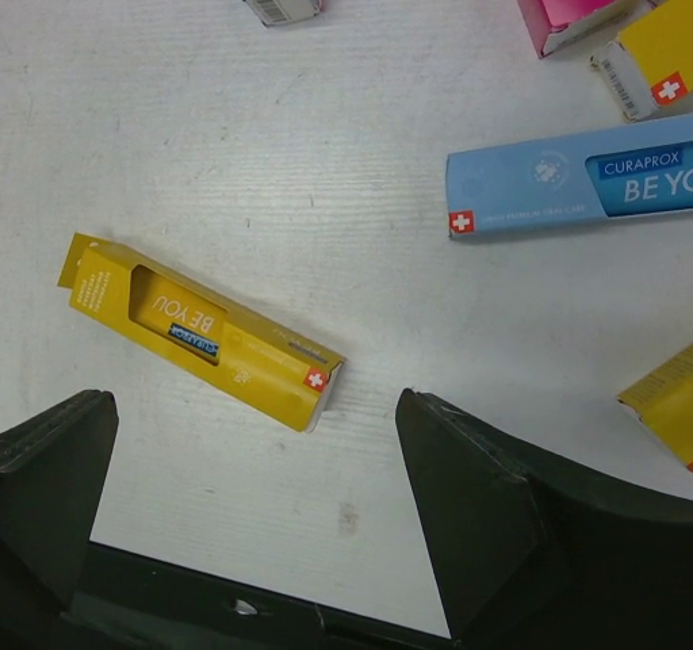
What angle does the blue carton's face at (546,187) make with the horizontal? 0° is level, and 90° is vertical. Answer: 1 degree
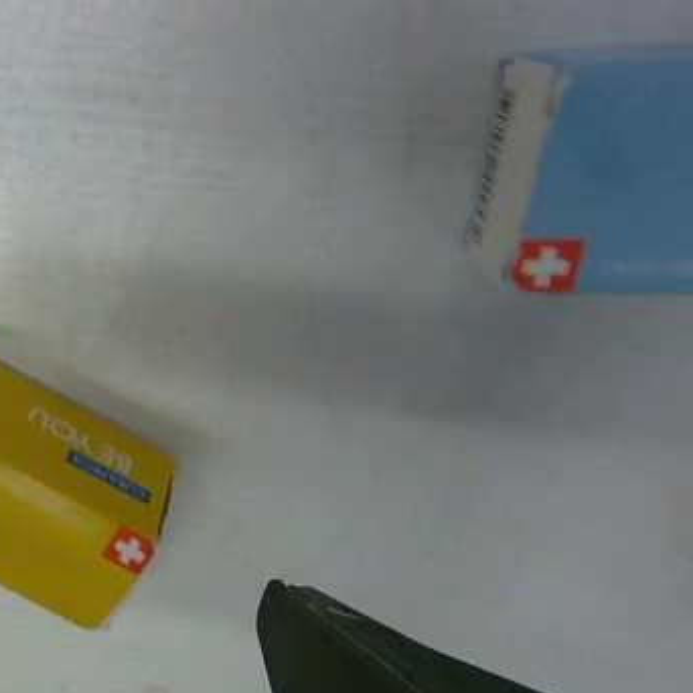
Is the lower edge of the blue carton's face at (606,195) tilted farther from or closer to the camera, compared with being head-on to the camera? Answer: farther from the camera
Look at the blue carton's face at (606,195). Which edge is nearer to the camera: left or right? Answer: the left edge
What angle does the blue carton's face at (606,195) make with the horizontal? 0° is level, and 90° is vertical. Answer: 0 degrees
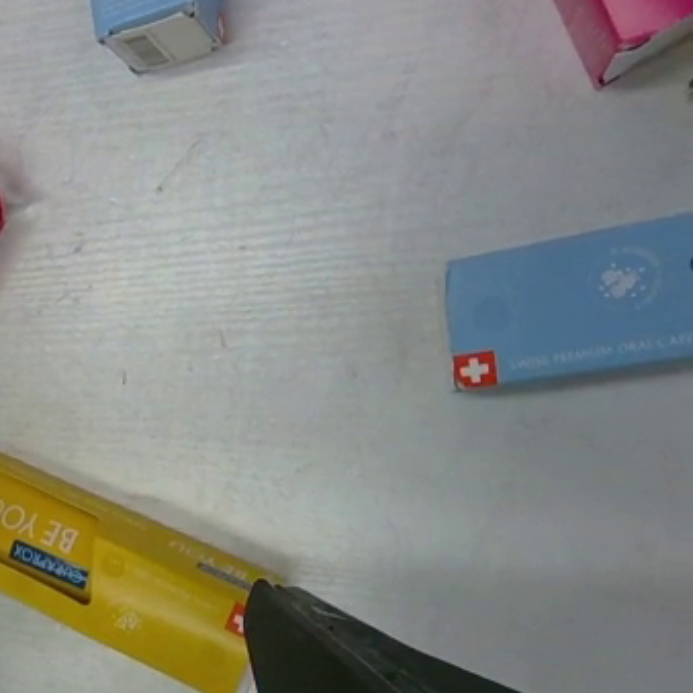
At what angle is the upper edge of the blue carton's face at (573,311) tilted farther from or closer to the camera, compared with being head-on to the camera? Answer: farther from the camera by 4 degrees
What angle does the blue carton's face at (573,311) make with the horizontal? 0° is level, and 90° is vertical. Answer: 1 degree
